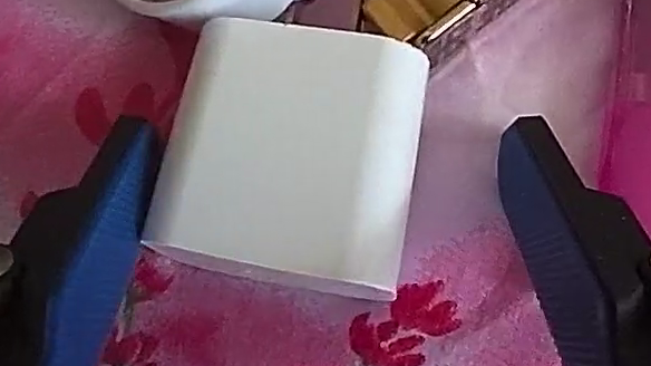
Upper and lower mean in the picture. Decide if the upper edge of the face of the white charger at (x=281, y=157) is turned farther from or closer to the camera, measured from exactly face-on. Farther
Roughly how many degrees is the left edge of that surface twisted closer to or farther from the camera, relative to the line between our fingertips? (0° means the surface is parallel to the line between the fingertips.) 8 deg farther
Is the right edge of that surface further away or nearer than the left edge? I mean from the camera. Nearer
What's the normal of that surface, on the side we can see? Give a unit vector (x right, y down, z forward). (-0.13, -0.22, -0.97)
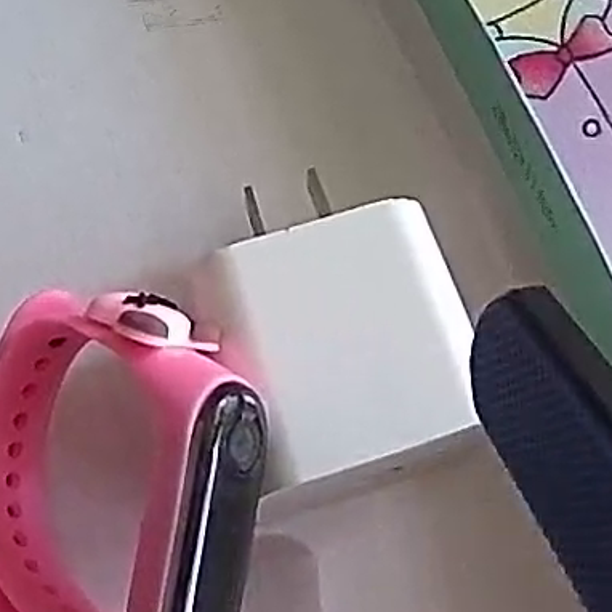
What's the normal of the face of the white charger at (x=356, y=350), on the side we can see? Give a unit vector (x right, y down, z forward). (0.05, -0.39, -0.92)
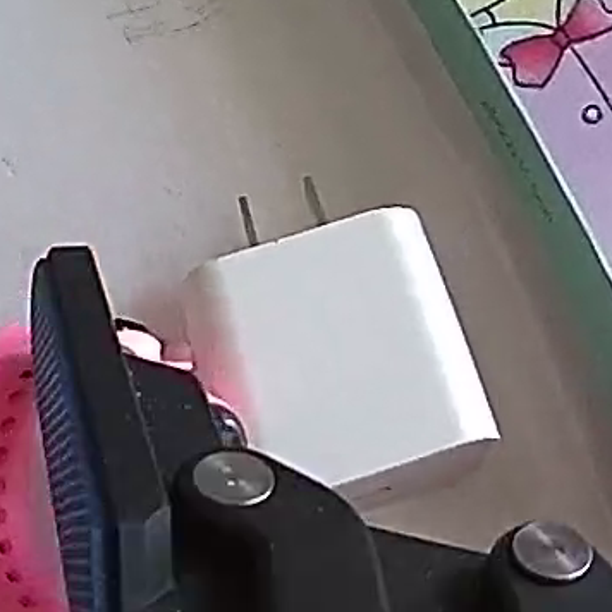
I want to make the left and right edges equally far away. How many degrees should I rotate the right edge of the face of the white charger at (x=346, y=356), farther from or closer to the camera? Turn it 2 deg closer to the camera
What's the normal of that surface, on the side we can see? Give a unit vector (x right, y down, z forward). (0.00, -0.39, -0.92)
